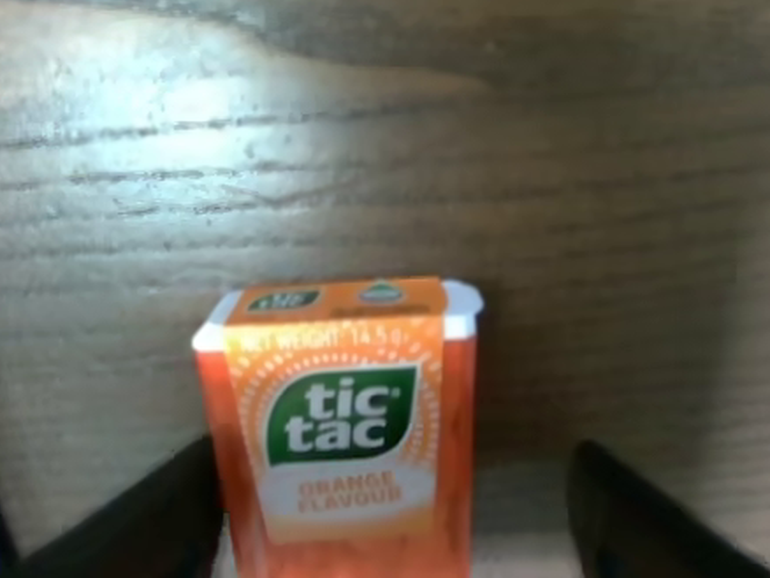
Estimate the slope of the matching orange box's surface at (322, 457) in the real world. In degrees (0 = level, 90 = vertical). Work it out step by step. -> Normal (right, down, forward): x=0.00, y=0.30, z=-0.95
Up: x=0.04, y=0.33, z=-0.94
Result: 2°
